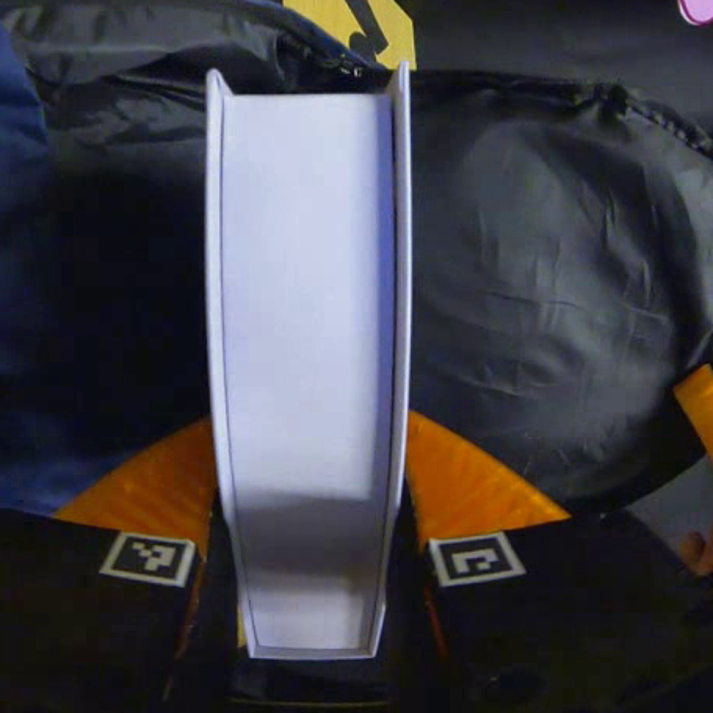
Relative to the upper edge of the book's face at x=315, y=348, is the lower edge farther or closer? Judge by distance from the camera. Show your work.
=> Normal (right, down, forward): (0.08, 0.28, -0.96)
Result: Farther.
